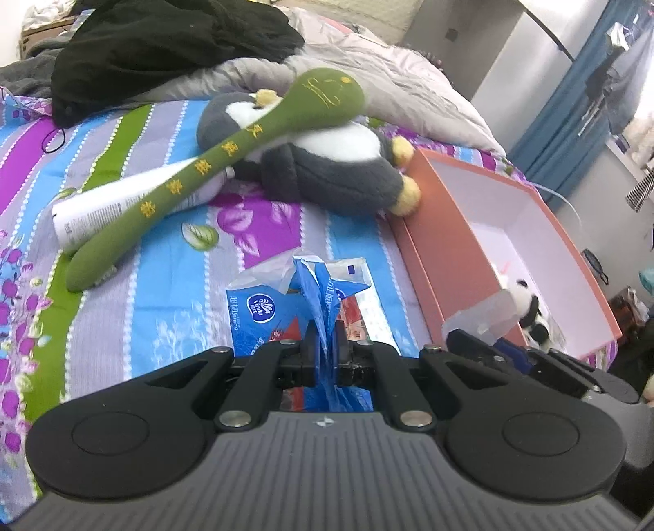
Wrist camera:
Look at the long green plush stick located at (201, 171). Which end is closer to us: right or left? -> the left end
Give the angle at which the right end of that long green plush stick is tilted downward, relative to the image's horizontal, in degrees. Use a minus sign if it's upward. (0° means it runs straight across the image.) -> -36
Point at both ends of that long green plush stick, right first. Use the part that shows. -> (356, 80) and (67, 288)
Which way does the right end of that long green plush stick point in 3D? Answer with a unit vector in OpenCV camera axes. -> (0.68, -0.65, 0.35)
